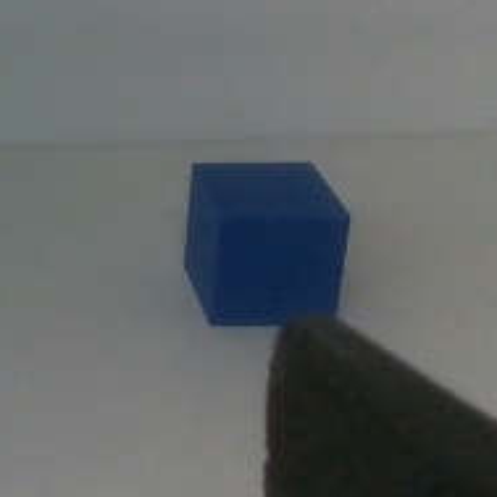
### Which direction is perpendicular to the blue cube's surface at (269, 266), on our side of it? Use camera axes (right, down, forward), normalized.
x=0.25, y=0.50, z=-0.83

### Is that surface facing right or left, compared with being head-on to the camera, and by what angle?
right by 18°

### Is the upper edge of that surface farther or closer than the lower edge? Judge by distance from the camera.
closer

